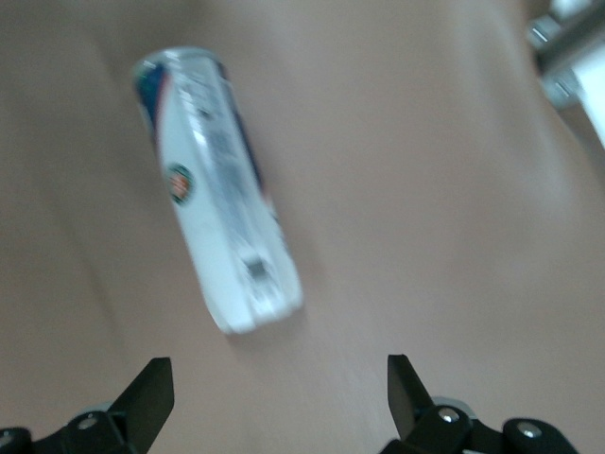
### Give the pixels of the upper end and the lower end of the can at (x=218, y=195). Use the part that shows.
(x=166, y=49) and (x=265, y=324)

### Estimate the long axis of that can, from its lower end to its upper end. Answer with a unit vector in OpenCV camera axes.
x=-0.34, y=-0.94, z=-0.01

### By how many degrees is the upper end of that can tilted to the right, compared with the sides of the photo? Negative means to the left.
-20

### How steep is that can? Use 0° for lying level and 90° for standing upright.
4°

